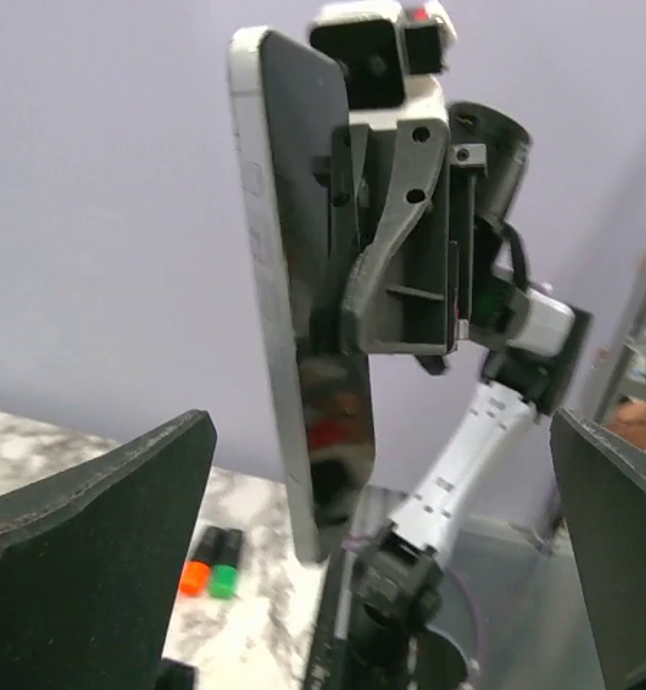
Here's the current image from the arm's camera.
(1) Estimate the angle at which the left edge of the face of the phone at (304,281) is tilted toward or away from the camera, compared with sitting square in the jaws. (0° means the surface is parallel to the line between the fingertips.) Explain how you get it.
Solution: Normal (right, down, forward): (0.93, 0.00, -0.37)
Line between the fingertips: (0.99, 0.00, -0.15)
Result: Toward by 77 degrees.
